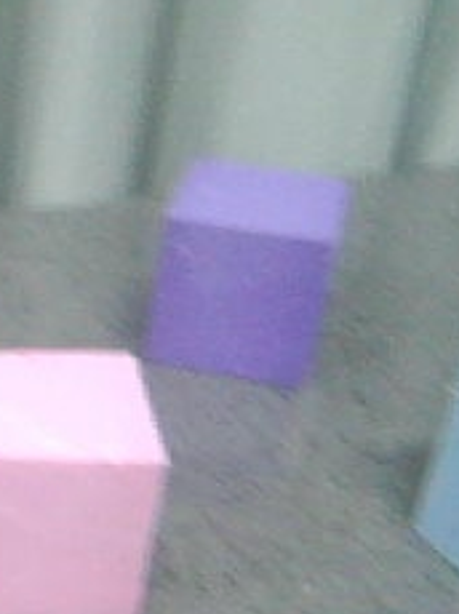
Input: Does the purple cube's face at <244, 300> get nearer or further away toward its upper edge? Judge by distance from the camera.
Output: nearer
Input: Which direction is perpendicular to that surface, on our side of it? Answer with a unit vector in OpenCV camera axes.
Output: x=-0.14, y=0.43, z=-0.89
